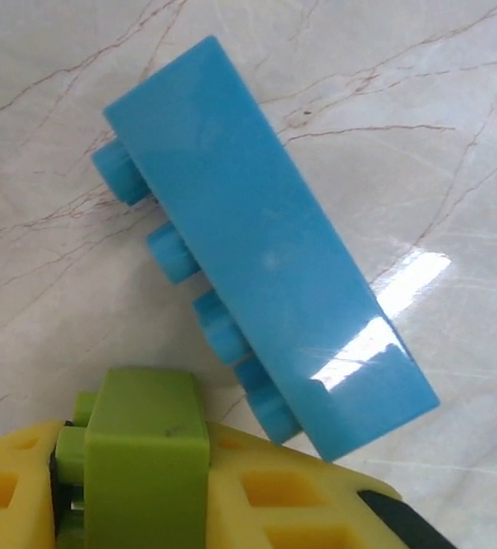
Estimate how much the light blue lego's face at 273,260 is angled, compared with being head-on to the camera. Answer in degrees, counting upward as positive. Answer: -5
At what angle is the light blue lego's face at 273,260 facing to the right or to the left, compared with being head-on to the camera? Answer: 13° right.
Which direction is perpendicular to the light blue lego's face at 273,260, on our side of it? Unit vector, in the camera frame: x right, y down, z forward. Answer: (0.17, 0.11, -0.98)
